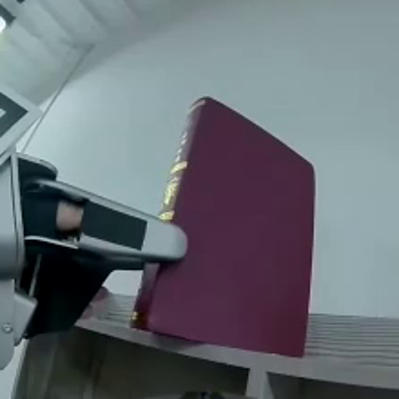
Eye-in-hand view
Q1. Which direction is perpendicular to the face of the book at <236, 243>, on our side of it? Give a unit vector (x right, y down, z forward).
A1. [0.46, -0.34, -0.82]

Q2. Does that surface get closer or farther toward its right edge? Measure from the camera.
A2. farther

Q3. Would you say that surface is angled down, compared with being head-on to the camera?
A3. no

